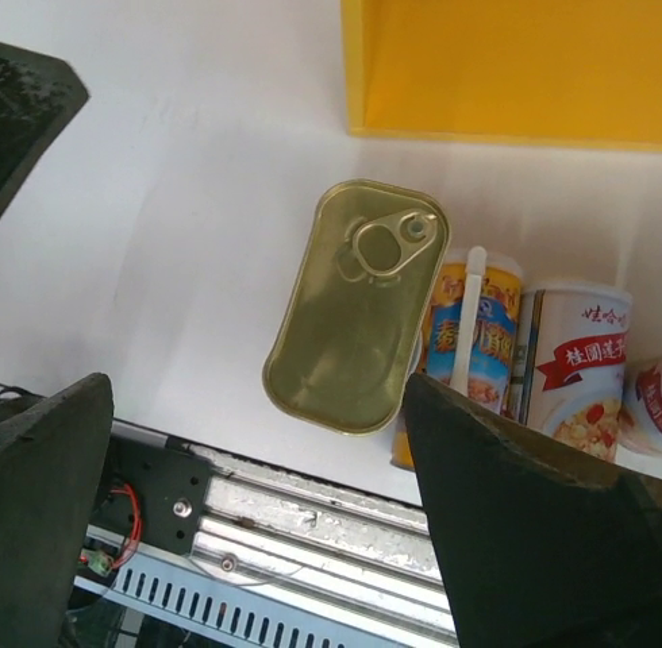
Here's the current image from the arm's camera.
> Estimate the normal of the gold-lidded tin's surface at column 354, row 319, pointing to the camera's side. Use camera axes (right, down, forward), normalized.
(-0.07, -0.17, -0.98)
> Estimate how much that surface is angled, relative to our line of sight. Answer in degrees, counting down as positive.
-10
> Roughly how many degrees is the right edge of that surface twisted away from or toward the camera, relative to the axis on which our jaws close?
12 deg toward
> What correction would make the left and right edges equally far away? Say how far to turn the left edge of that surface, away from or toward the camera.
turn it 2 deg toward the camera
